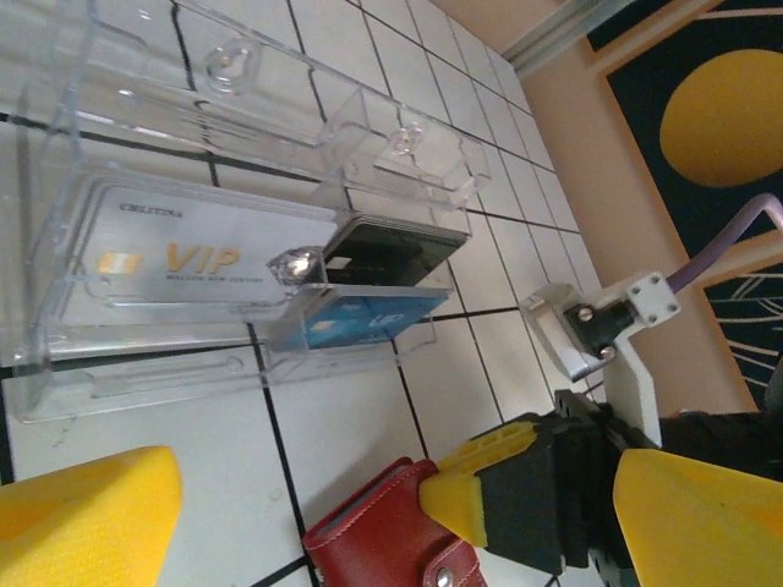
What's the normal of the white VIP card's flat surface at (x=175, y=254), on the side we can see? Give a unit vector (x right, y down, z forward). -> x=0.54, y=0.69, z=-0.47
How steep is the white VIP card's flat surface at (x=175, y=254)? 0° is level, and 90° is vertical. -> 65 degrees
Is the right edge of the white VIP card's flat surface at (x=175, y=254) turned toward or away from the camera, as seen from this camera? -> away
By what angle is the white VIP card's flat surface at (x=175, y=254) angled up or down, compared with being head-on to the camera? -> 43 degrees down
